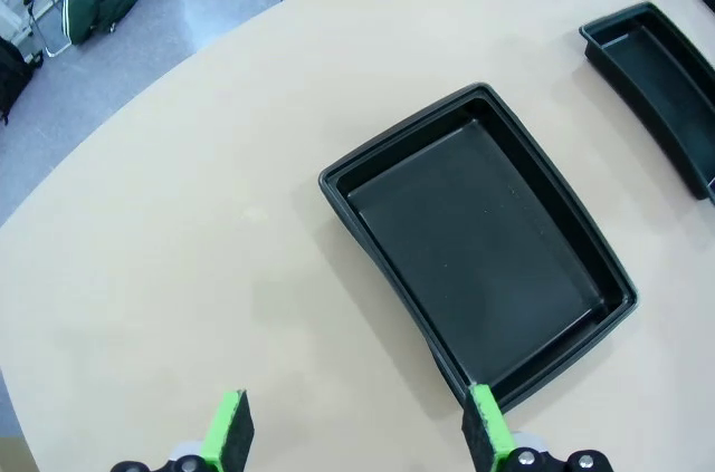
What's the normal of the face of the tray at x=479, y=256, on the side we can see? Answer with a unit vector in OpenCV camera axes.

x=-0.10, y=-0.25, z=-0.96

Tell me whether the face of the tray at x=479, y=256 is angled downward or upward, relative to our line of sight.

Up.

